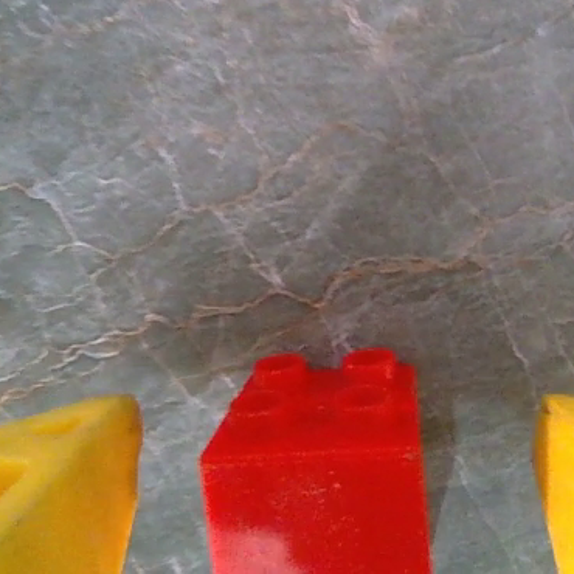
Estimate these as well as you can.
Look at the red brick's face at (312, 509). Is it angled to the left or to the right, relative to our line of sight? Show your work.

Normal (right, down, forward): [-0.17, 0.25, -0.95]
Result: To the left.

